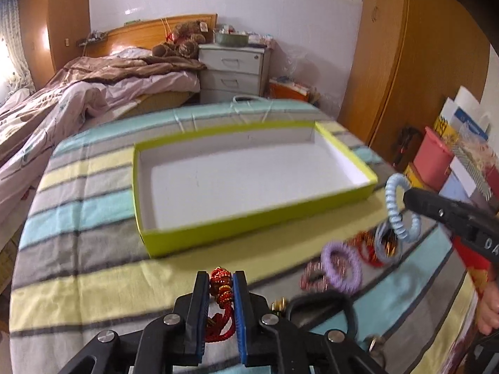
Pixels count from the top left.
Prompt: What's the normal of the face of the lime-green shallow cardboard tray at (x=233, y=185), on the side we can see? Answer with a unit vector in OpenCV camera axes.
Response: [0.12, -0.74, -0.66]

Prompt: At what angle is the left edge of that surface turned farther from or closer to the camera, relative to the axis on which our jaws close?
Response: 1 degree closer to the camera.

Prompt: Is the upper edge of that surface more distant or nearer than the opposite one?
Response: More distant.

